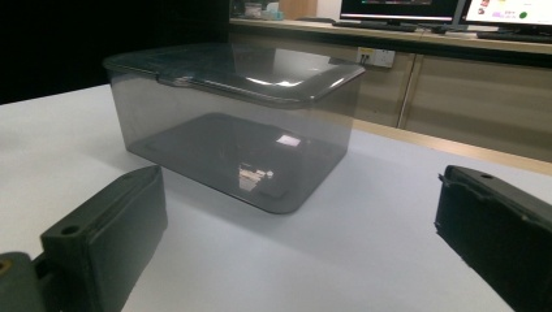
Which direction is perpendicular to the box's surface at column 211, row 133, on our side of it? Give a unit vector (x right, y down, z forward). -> [-0.51, 0.40, -0.76]
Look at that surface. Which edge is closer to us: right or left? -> right
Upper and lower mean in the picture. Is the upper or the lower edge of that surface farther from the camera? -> lower
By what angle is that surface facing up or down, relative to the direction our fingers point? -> down by 10 degrees
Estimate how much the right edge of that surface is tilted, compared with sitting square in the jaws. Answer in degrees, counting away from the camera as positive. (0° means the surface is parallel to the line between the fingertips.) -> -31
